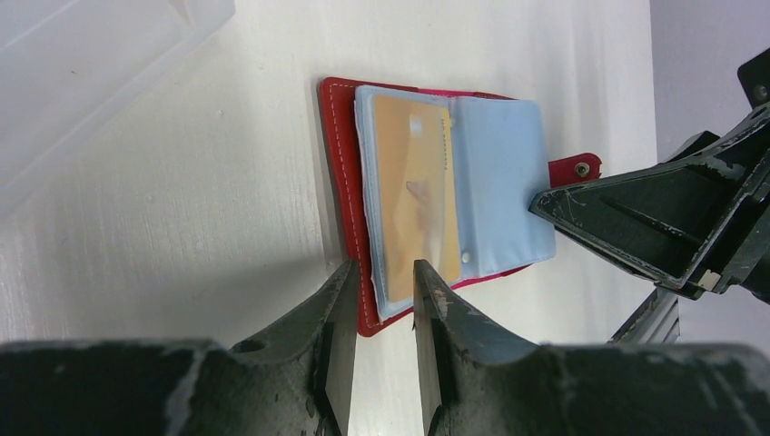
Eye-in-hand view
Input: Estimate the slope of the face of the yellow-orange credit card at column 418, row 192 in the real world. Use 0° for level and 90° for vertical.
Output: 2 degrees.
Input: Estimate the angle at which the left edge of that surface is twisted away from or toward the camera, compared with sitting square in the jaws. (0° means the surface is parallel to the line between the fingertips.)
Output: Toward the camera by 42 degrees.
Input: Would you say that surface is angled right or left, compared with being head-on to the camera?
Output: Right.
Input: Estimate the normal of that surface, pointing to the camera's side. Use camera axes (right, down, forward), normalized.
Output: x=0.66, y=-0.01, z=-0.75
